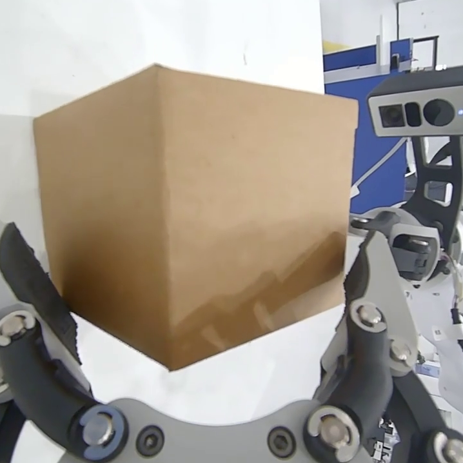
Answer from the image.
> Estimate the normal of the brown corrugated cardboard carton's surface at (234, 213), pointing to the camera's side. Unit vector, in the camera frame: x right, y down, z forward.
(0.60, 0.16, -0.78)
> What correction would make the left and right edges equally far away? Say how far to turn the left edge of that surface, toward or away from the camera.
turn it away from the camera by 38 degrees
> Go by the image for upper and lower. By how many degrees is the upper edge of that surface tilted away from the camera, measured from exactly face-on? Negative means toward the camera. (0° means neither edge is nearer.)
-8
